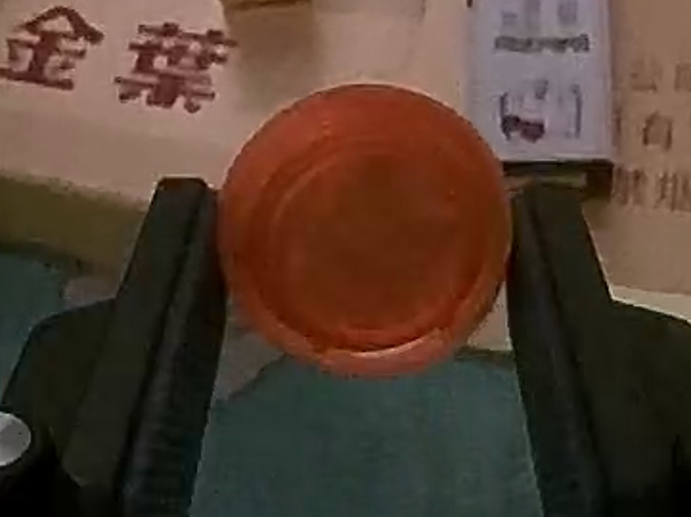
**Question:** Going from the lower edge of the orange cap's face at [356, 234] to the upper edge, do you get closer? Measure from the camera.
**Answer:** no

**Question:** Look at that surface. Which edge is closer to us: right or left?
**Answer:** right

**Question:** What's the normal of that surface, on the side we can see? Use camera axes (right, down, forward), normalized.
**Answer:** [-0.16, -0.14, -0.98]

